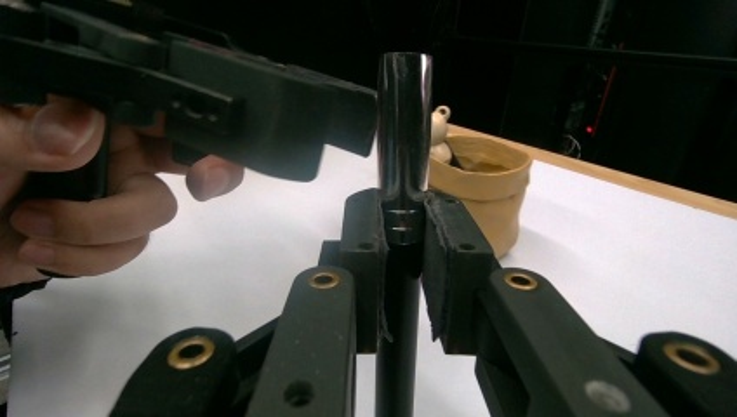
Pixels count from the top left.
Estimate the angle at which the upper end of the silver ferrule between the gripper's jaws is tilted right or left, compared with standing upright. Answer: Left by 2 degrees.
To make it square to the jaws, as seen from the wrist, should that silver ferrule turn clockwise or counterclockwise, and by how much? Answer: Turn it clockwise by 2 degrees.
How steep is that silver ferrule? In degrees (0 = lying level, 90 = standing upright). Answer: 81 degrees.
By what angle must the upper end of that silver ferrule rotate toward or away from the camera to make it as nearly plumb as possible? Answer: Turn it toward the camera by 9 degrees.
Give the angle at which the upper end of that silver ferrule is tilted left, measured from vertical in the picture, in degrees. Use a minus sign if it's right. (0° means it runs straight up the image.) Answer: 0
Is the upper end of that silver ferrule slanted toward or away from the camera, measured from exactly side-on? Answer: Toward.
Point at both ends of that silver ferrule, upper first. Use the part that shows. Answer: (404, 52) and (402, 244)
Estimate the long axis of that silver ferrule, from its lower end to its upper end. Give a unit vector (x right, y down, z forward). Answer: (-0.02, -0.95, -0.32)
